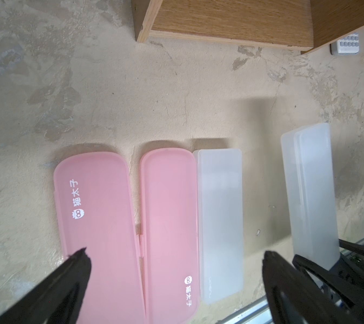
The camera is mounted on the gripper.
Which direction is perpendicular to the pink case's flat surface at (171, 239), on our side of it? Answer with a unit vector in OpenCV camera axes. x=0.44, y=0.03, z=-0.90
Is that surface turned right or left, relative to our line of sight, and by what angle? 25° right
